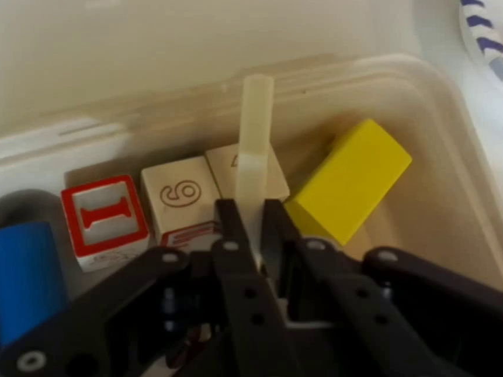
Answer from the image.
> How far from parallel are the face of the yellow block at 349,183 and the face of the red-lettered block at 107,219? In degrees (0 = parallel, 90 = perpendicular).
2 degrees
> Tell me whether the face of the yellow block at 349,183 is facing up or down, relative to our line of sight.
Up
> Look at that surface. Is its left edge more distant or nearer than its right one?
Nearer
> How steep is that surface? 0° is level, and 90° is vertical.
1 degree
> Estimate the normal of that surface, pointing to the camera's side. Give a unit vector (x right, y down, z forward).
(0.33, -0.20, -0.92)
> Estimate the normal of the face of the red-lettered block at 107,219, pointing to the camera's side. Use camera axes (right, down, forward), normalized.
(0.34, -0.17, -0.92)
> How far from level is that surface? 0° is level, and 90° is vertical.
3 degrees
